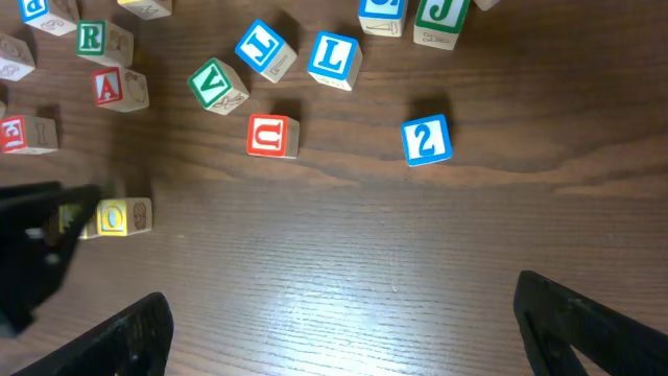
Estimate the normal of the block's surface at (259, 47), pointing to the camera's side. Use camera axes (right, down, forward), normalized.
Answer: x=-0.21, y=0.03, z=-0.98
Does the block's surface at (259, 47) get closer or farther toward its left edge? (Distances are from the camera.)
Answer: farther
